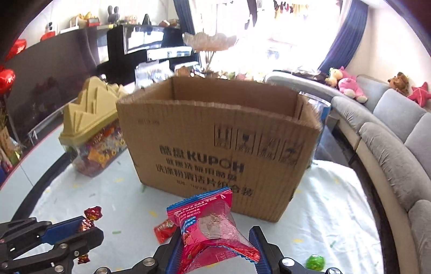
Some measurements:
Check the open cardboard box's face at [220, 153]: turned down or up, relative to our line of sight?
Down.

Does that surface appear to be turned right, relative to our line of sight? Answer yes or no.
No.

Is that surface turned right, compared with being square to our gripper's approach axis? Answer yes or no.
No.

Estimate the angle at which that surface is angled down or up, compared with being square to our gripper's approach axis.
Down by 33 deg.

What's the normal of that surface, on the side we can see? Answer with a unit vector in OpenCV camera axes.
x=-0.34, y=0.49, z=-0.80

